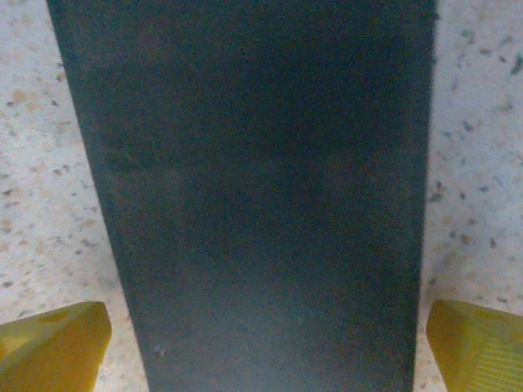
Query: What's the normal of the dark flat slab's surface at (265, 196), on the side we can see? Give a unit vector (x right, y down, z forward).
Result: (-0.08, 0.28, -0.96)
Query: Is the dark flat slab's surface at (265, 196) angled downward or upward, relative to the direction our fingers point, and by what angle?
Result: 9° up.
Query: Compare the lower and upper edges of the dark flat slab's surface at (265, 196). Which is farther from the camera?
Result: Lower.
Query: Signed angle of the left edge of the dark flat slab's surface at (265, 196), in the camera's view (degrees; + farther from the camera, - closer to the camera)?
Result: 4
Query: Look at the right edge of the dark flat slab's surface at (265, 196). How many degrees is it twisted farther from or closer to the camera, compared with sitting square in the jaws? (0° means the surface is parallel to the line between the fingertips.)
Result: 4° closer.
